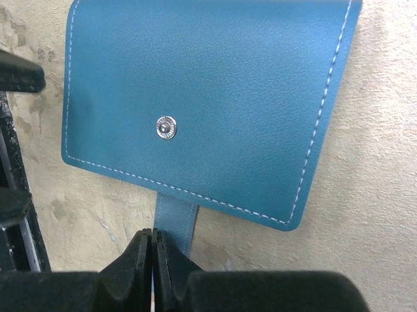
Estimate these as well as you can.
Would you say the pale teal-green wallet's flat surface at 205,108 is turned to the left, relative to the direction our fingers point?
Yes.
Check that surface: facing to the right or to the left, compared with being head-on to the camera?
Left.
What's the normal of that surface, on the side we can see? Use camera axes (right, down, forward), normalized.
[-0.32, 0.12, -0.94]
